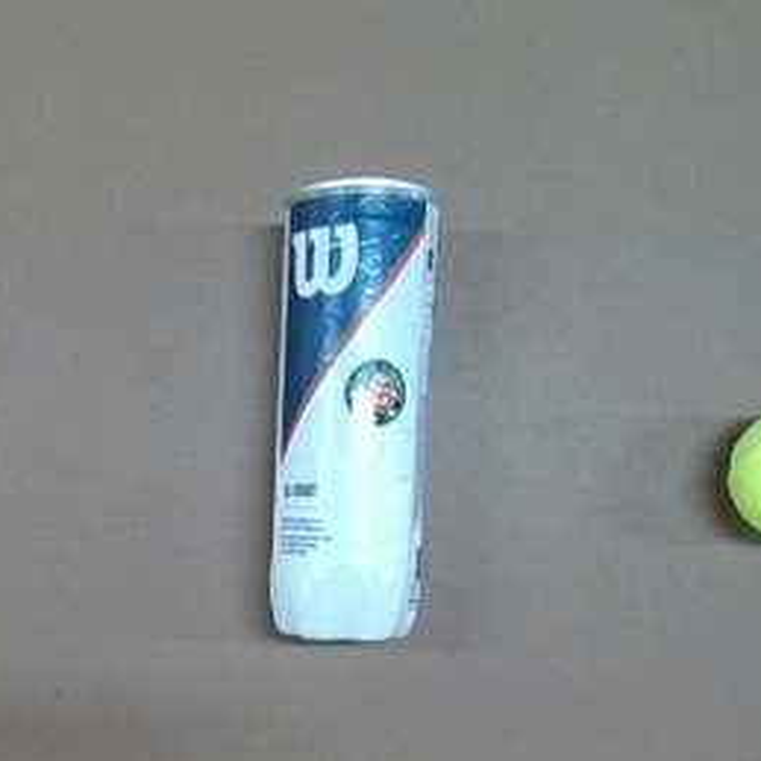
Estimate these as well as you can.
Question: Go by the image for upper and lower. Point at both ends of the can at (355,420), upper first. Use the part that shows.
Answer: (365,180) and (345,640)

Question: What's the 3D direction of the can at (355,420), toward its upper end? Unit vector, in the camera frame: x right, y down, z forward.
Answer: [0.03, -0.99, 0.13]

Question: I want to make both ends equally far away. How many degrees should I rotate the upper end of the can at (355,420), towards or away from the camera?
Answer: Turn it 6° towards the camera.

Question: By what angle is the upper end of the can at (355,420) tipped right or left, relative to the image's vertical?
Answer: 3° right.

